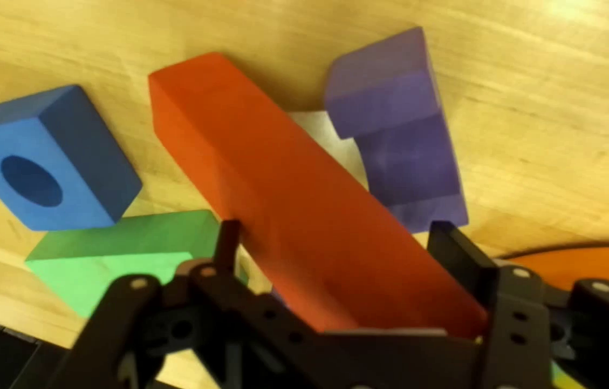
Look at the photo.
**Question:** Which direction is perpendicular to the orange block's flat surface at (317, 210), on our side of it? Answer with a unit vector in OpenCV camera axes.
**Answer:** x=0.12, y=-0.56, z=-0.82

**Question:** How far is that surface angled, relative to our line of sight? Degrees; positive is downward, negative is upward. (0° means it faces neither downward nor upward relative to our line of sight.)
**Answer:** -32

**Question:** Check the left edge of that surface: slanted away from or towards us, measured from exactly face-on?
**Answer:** towards

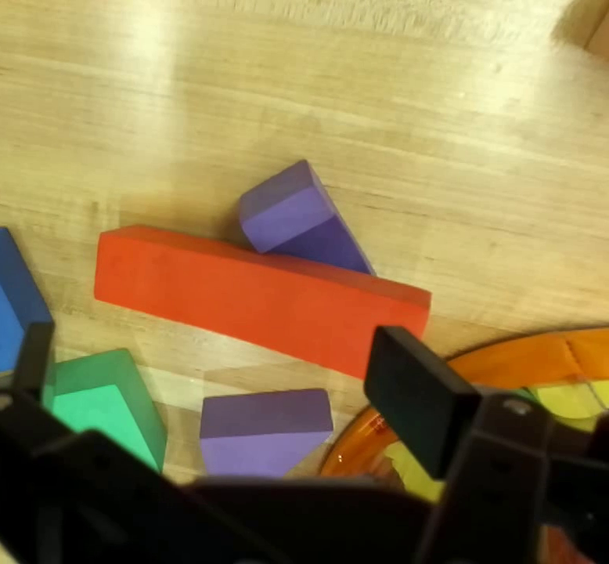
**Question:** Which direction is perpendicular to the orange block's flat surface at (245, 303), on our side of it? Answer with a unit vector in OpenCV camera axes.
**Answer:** x=-0.17, y=0.32, z=-0.93

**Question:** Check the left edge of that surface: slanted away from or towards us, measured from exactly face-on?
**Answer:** away

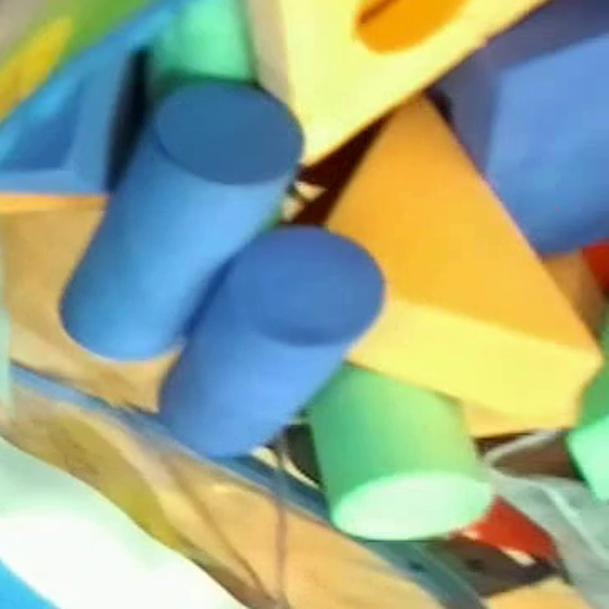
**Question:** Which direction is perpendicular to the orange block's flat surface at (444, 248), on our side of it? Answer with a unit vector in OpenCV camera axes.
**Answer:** x=0.23, y=-0.57, z=-0.79

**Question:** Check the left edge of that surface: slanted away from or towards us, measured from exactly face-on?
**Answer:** towards

